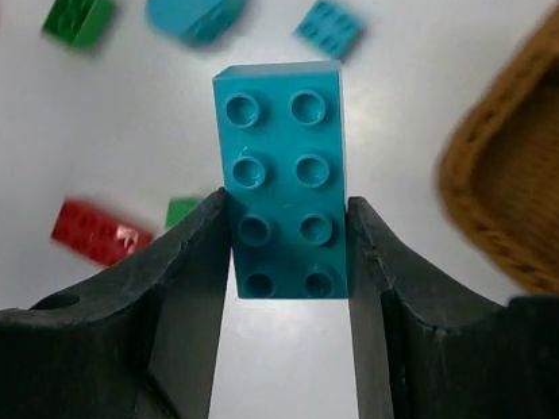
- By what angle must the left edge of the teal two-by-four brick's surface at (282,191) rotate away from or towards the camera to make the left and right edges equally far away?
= Turn it towards the camera by 7°
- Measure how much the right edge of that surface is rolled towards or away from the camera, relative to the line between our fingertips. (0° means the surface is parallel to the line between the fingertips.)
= Towards by 4°
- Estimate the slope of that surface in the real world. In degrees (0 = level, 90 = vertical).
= 20°
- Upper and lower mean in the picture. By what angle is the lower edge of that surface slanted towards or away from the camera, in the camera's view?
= Away by 20°
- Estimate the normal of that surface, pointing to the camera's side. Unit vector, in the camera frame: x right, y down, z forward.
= x=-0.12, y=0.38, z=-0.92
